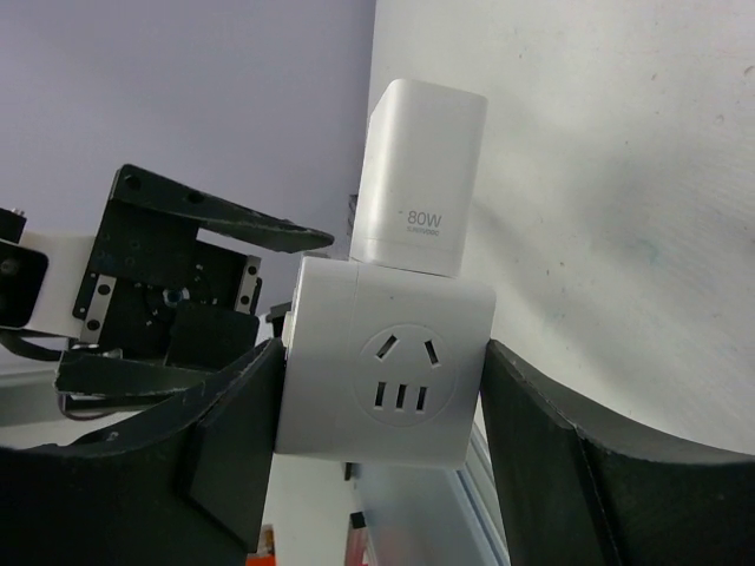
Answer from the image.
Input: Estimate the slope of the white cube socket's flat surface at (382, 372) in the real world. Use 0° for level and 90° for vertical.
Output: 79°.
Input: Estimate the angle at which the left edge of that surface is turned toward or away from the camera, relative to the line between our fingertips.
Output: 7° toward.
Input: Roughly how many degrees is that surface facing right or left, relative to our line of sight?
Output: 7° right.
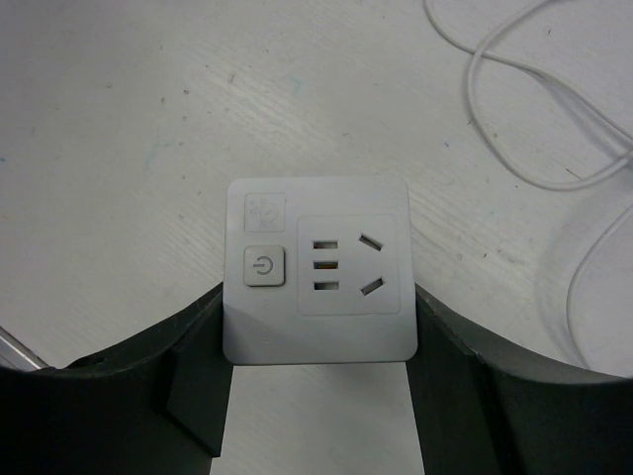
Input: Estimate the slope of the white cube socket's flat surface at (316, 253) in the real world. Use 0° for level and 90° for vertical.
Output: 7°.
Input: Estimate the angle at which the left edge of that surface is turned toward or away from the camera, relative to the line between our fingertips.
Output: 0°.
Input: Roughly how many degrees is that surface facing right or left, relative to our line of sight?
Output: 1° left.
